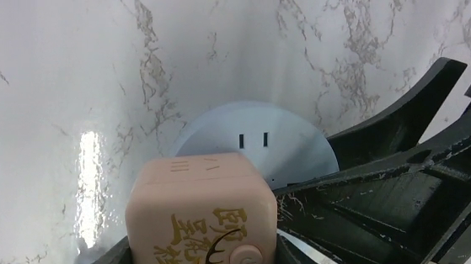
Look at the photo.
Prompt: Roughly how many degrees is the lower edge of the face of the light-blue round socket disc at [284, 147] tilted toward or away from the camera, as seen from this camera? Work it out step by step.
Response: Normal (right, down, forward): [0.19, 0.14, -0.97]
Result: away by 12°

